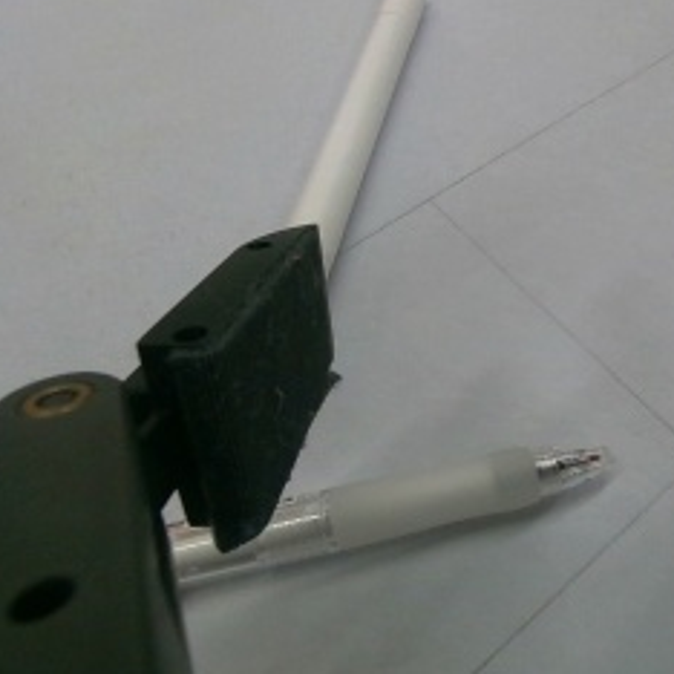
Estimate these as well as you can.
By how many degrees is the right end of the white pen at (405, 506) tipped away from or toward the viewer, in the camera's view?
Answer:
5 deg toward the viewer
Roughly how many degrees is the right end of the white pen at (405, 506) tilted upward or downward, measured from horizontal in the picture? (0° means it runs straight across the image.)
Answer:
14 deg upward
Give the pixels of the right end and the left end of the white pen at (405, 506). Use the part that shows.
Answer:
(609, 454) and (173, 564)
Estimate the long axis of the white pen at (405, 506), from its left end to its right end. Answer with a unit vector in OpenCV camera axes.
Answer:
x=0.97, y=-0.22, z=-0.13
